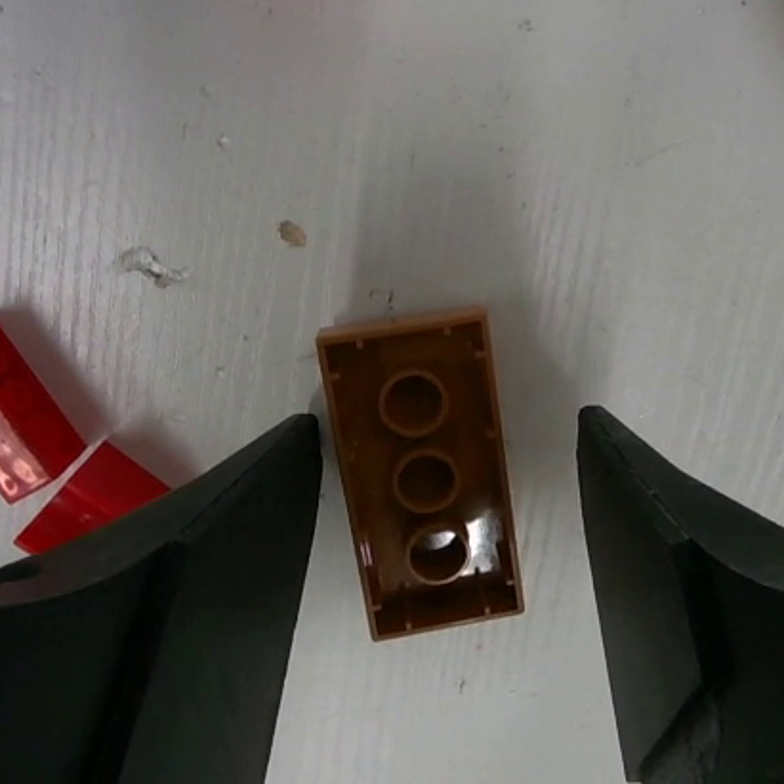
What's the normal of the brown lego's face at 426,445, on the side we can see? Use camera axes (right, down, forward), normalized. x=0.04, y=0.28, z=-0.96
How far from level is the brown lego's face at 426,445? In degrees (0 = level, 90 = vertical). 1 degree
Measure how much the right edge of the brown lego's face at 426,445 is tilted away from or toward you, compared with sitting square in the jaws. away from me by 8 degrees
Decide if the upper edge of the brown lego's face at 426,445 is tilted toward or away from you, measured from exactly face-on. toward me
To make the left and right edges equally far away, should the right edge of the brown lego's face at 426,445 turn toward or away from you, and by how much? turn it toward me by 5 degrees
